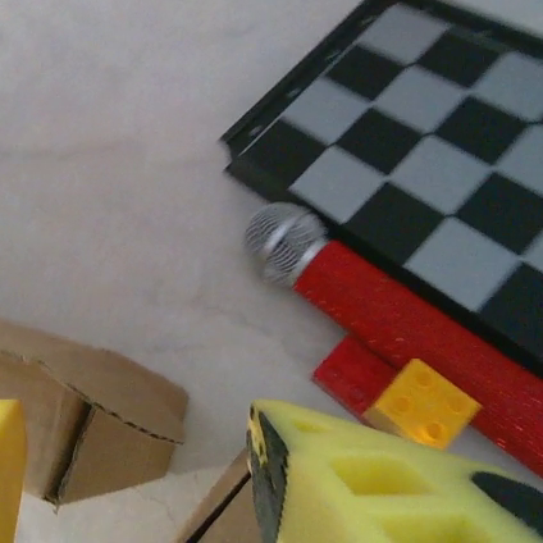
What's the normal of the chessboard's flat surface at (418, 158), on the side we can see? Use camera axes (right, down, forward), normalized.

[0.00, -0.36, -0.93]

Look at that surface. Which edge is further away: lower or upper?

Upper.

